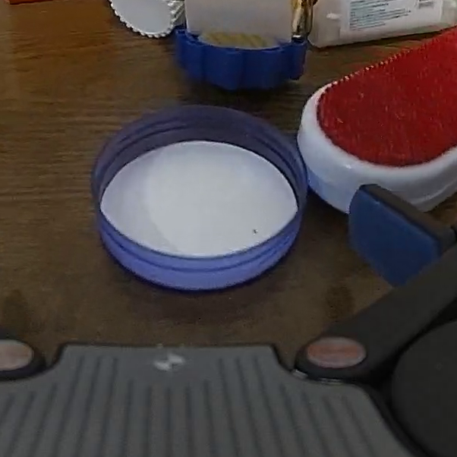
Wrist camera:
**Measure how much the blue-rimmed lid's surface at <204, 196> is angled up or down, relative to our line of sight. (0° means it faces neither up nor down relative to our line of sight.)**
Up by 44°.

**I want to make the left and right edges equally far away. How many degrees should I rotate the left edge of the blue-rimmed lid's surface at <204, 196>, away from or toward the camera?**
Turn it toward the camera by 6°.

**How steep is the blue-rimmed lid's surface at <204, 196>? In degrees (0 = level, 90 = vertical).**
4°.

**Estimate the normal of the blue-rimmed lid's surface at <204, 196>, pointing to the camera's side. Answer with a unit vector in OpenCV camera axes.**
x=-0.05, y=-0.65, z=-0.76

